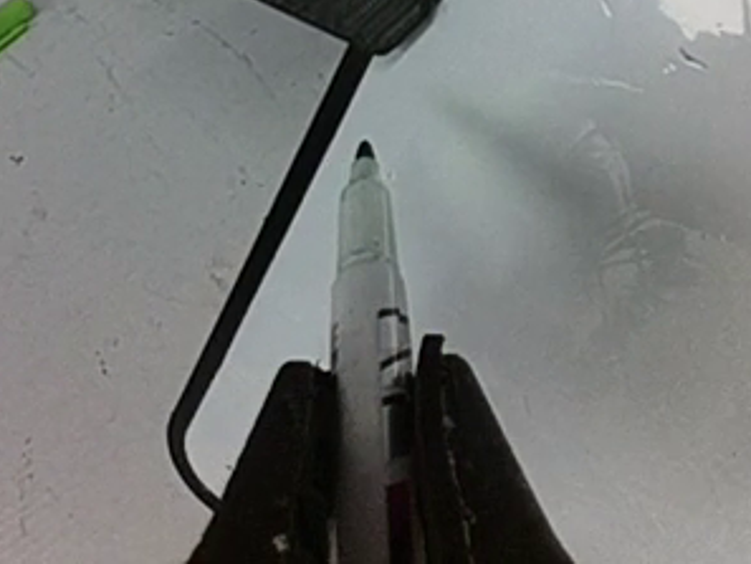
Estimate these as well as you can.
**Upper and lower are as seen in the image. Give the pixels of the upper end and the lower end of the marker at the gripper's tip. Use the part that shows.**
(364, 142) and (381, 563)

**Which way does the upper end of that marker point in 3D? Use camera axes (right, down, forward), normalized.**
x=-0.03, y=-0.57, z=0.82

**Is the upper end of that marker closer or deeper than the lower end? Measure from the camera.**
deeper

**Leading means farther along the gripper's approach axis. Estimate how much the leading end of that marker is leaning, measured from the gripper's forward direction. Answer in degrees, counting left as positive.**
1

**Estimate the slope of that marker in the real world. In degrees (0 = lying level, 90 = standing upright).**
34 degrees

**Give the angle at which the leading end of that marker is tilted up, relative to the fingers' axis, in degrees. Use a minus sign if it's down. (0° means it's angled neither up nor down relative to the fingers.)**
-13

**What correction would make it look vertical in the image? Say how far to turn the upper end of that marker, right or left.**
turn it right by 2 degrees

